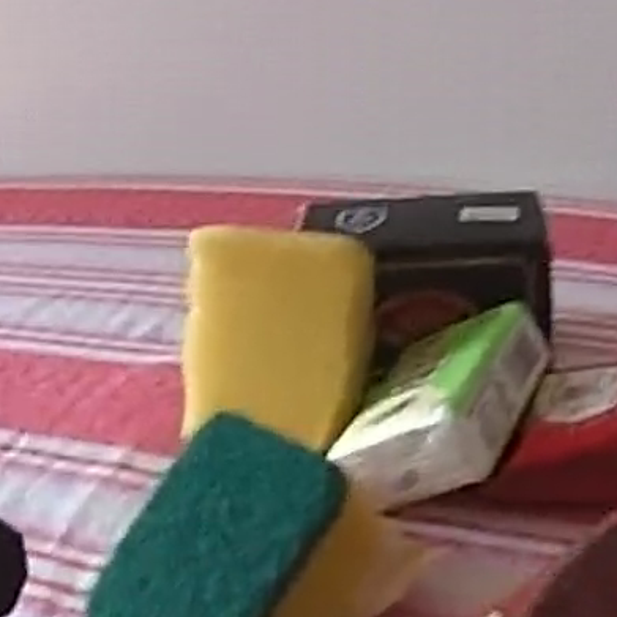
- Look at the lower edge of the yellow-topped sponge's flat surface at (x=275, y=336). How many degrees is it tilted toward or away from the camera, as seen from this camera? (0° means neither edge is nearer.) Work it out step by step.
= Normal (right, down, forward): (-0.25, 0.09, -0.96)
Result: 7 degrees away
